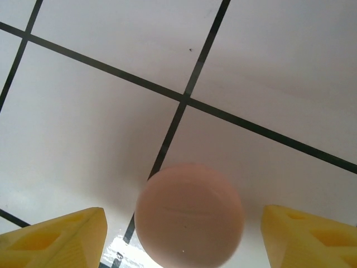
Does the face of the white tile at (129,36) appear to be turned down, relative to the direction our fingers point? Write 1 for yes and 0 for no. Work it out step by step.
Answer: Normal (right, down, forward): (-0.13, -0.02, -0.99)
Fingers: (0.00, -0.44, 0.90)
Result: 0
